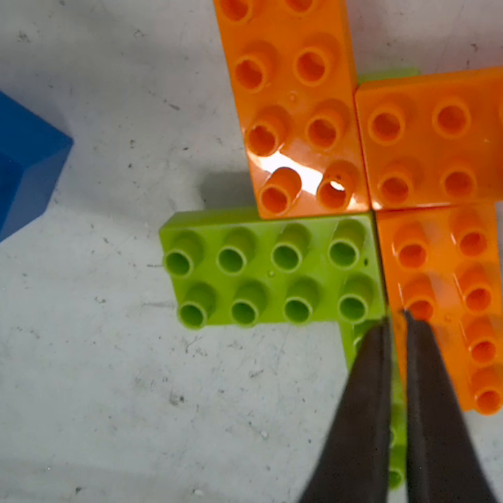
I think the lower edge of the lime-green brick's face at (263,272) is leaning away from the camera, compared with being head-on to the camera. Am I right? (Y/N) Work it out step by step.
Normal (right, down, forward): x=-0.36, y=0.52, z=-0.77
Result: Y
